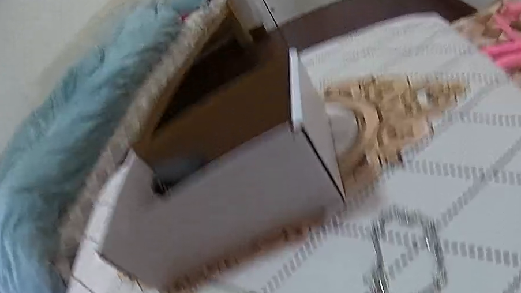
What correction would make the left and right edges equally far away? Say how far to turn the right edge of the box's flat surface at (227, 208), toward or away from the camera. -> turn it 3° away from the camera
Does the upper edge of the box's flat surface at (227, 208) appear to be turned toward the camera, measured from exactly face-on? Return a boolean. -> true
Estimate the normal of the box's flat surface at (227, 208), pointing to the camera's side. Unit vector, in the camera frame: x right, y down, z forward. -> [0.00, 0.58, -0.81]
